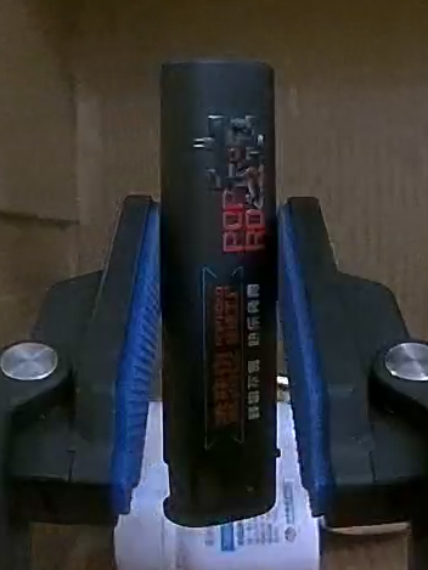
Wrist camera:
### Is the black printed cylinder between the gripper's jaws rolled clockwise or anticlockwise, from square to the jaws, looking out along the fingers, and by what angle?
0 degrees.

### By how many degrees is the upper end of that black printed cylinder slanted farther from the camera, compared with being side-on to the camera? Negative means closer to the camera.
-9

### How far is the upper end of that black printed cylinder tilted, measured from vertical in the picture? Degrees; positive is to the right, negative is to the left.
1

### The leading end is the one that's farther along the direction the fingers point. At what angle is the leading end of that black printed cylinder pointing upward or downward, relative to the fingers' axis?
Up by 62 degrees.

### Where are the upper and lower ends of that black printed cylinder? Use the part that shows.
(x=220, y=58) and (x=215, y=528)

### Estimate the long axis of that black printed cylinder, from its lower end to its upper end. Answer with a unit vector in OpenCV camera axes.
x=0.01, y=-0.99, z=-0.12

